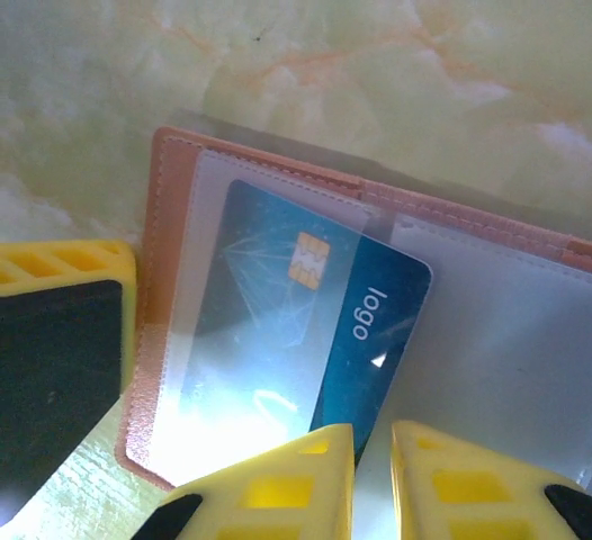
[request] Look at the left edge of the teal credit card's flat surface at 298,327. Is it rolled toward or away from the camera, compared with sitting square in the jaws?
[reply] Away
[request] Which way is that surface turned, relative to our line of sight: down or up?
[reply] Down
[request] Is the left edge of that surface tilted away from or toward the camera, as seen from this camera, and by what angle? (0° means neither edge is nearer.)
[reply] 31 degrees away
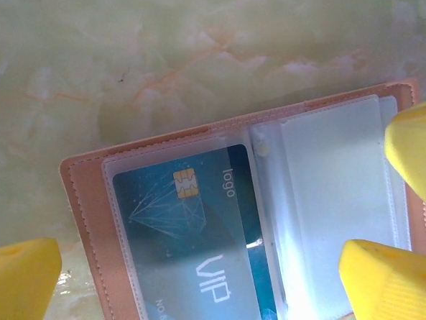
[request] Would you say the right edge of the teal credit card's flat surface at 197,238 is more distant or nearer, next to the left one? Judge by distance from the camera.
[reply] More distant
